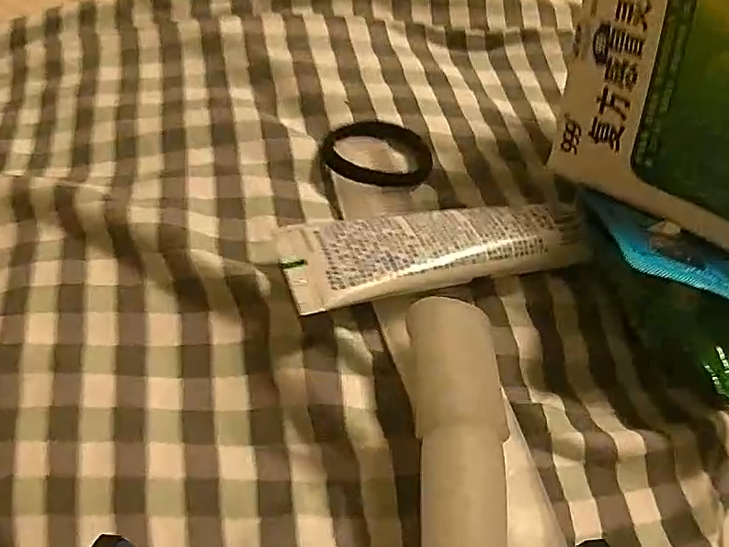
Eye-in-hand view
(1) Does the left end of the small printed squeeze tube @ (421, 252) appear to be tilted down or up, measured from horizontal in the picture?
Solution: down
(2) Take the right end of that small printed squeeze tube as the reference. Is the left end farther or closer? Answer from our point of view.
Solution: closer
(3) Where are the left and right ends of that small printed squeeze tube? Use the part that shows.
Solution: (259, 280) and (583, 232)
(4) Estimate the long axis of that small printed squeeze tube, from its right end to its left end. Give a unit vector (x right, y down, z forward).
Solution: (-0.95, 0.16, -0.28)
